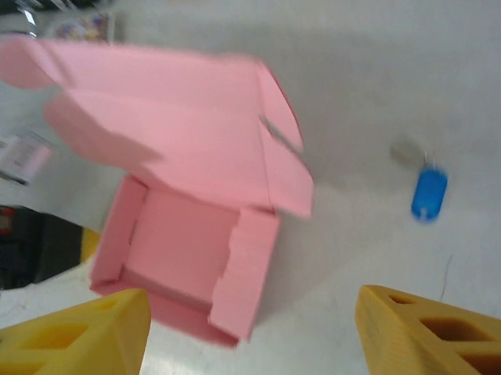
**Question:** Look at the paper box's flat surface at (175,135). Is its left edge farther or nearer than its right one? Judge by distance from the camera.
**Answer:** Farther

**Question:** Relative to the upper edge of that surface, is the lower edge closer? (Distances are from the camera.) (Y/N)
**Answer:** N

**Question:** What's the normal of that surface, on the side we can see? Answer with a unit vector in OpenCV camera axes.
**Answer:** x=-0.28, y=0.85, z=-0.45

